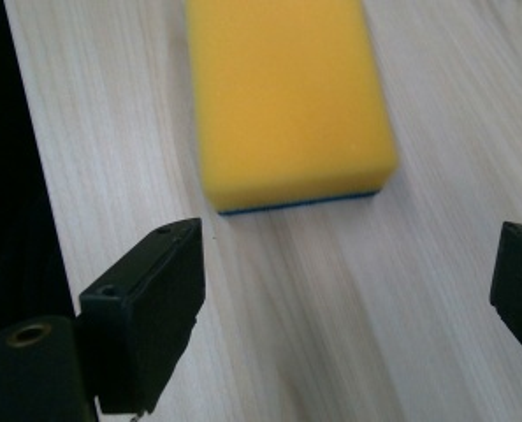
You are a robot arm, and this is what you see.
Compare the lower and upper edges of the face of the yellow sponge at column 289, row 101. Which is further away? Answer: upper
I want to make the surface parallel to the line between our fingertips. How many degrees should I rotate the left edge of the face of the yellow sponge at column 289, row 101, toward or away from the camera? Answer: turn it away from the camera by 3°
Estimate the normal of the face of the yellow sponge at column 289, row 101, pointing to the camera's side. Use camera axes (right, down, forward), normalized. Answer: [-0.06, -0.22, -0.97]
